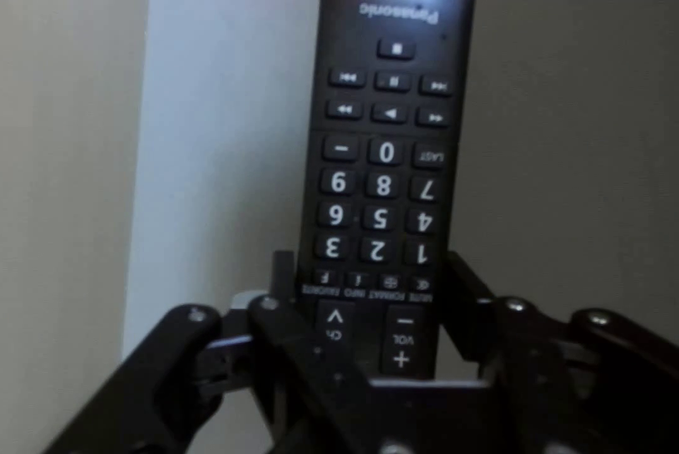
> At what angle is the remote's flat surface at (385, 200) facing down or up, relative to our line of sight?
up by 5°
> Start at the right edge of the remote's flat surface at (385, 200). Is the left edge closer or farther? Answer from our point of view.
closer
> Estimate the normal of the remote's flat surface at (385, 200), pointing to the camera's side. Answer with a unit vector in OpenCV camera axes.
x=0.12, y=-0.03, z=-0.99
